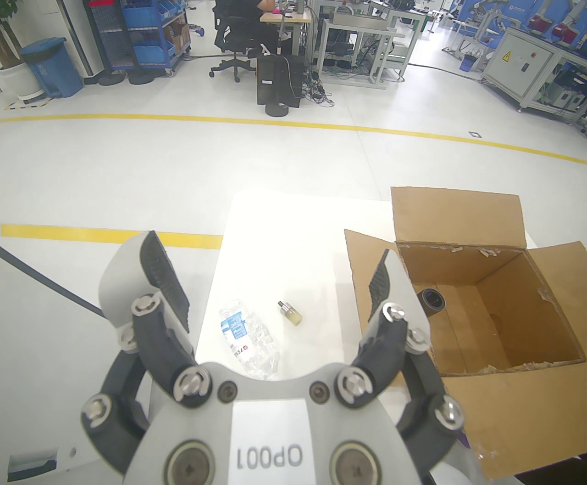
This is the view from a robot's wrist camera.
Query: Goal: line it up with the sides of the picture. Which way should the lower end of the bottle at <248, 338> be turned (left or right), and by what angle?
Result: turn it left by 30 degrees
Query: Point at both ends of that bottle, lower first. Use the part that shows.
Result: <271, 378> and <228, 302>
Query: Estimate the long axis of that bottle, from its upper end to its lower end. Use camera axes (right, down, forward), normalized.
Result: (0.58, 0.75, -0.32)
